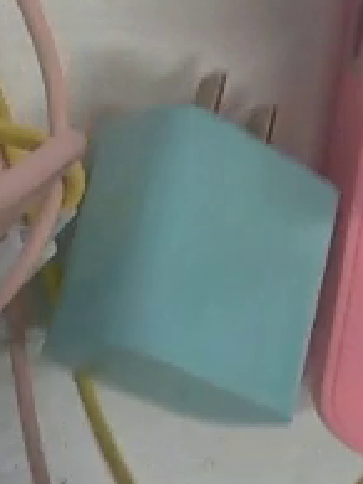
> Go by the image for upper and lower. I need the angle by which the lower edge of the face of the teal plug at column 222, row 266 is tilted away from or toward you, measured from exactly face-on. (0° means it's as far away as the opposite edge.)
2 deg toward me
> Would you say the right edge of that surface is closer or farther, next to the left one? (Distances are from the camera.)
farther
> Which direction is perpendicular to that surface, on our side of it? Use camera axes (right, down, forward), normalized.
x=0.50, y=-0.06, z=-0.87
